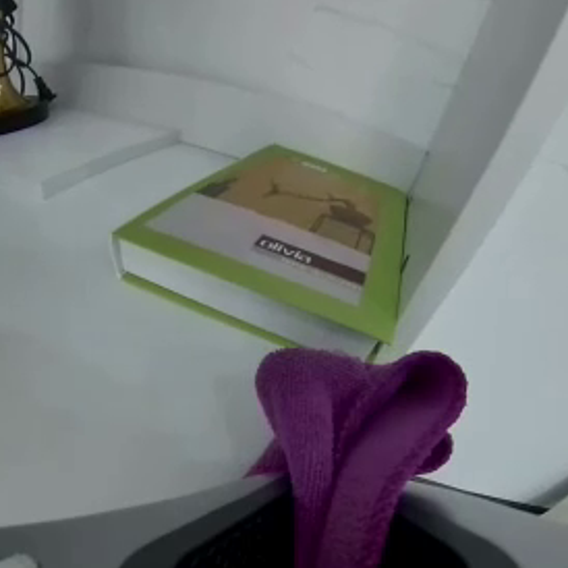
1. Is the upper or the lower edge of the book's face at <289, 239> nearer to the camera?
The lower edge
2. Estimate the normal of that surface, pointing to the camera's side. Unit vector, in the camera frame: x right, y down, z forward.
(0.17, -0.76, -0.63)
